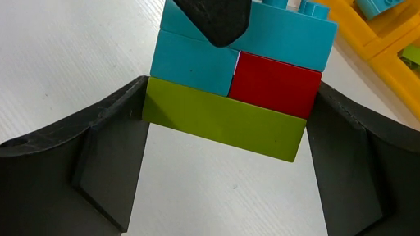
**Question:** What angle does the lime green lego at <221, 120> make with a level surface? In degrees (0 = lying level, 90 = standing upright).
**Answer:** 6 deg

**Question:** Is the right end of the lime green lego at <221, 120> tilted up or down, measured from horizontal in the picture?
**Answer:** down

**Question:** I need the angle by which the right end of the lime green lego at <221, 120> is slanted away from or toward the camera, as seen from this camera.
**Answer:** 0 deg

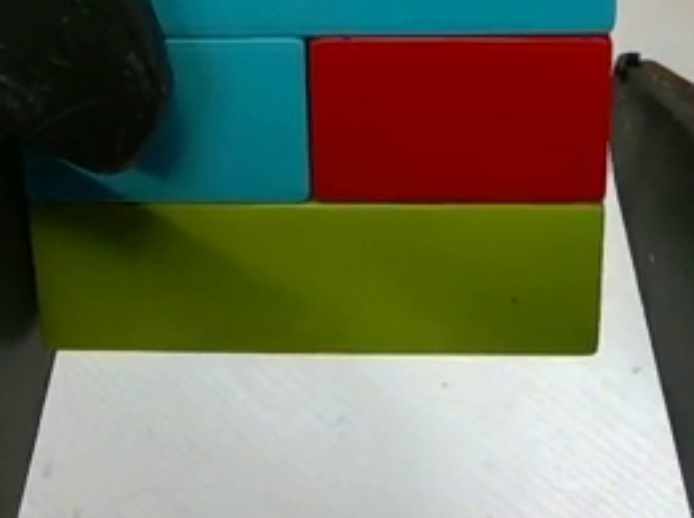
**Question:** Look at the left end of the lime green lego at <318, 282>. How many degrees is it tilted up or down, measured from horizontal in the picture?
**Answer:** 0 deg

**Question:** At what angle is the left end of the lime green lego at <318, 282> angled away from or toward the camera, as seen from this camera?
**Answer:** 6 deg away from the camera

